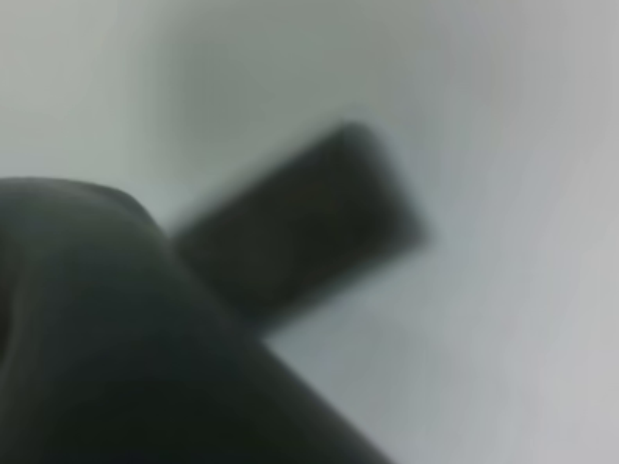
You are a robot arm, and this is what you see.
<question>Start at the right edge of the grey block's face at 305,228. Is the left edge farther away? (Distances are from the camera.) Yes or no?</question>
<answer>yes</answer>
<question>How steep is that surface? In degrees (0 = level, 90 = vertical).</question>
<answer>1 degree</answer>
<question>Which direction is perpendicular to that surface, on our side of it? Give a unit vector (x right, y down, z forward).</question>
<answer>x=-0.42, y=-0.06, z=-0.91</answer>
